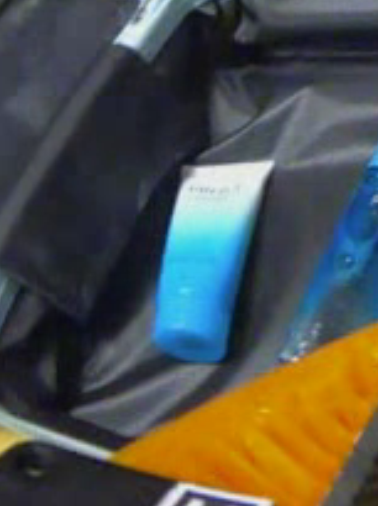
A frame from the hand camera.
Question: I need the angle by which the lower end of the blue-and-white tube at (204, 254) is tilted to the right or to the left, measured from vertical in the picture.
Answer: 13 degrees to the left

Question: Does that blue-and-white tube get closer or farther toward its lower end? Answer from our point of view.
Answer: closer

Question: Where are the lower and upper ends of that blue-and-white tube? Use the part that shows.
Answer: (182, 359) and (232, 149)

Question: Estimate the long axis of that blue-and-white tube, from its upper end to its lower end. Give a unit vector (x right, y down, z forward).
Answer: x=-0.22, y=0.78, z=-0.59

